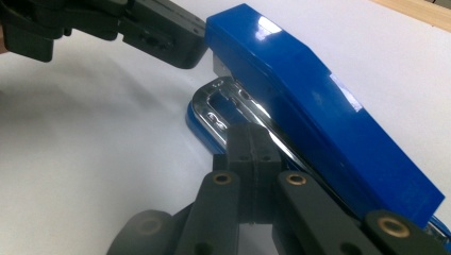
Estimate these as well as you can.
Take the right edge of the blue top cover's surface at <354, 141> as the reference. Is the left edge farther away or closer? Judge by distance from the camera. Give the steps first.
Normal (right, down, forward): x=0.08, y=-0.33, z=-0.94
Result: Closer
